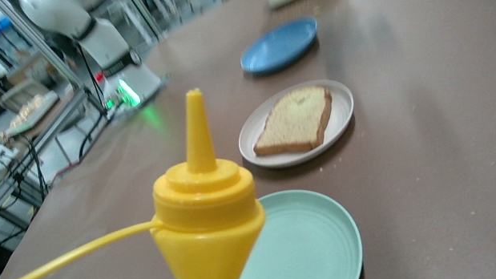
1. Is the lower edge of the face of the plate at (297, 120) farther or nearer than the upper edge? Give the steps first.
Normal (right, down, forward): (-0.46, -0.71, -0.53)
Result: Nearer
